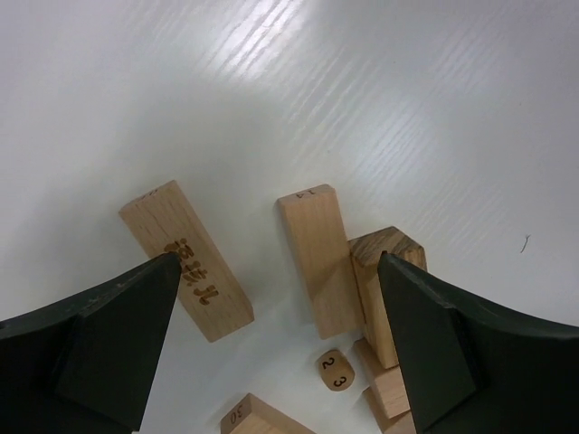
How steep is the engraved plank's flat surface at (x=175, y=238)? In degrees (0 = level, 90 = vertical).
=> 4°.
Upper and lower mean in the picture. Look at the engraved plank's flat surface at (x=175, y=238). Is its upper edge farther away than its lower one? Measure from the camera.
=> No.
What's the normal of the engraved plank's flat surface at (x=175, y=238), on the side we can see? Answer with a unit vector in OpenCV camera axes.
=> [0.17, 0.24, -0.95]
